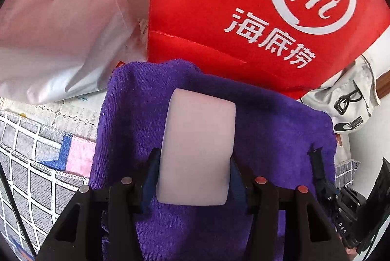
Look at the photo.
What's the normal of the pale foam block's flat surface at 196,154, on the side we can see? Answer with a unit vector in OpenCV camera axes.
[0.30, -0.11, -0.95]
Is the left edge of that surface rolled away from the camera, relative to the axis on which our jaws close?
nope
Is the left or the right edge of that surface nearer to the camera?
left
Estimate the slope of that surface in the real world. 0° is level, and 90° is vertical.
9 degrees
